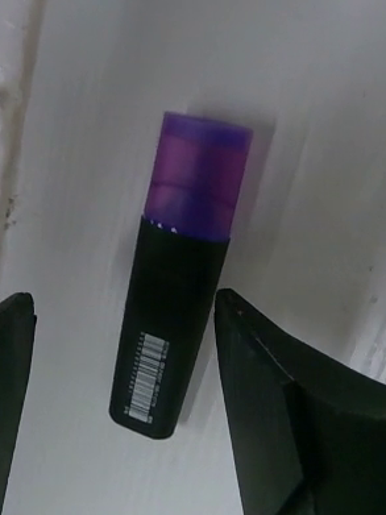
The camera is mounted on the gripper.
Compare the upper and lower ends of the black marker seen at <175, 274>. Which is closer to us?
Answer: Upper
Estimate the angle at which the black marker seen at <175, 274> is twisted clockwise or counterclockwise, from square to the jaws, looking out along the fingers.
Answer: Clockwise by 14°
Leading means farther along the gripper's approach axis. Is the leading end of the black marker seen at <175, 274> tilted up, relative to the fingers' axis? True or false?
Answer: True
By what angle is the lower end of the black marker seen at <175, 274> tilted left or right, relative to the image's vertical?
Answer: Left by 14°
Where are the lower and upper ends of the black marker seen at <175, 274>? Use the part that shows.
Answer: <136, 433> and <212, 120>
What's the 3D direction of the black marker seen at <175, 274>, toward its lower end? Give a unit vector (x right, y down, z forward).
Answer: x=-0.23, y=0.91, z=0.34
